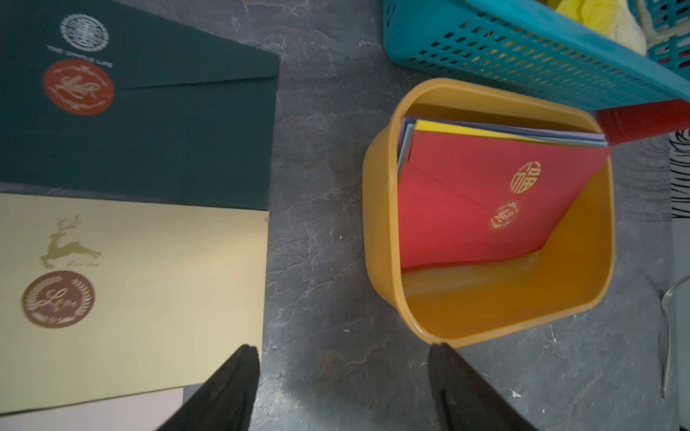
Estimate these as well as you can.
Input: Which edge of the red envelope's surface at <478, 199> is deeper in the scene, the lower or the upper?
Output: the lower edge
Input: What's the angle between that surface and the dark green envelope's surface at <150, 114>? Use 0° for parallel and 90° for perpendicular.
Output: 31°
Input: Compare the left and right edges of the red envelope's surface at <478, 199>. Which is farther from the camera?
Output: the right edge
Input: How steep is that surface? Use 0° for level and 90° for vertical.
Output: 31°
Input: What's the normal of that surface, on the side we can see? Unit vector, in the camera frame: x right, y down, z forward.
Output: (0.30, 0.50, -0.81)
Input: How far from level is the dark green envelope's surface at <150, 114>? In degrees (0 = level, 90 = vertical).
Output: 0°
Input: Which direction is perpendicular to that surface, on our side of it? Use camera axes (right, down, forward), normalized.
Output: (0.37, -0.02, -0.93)
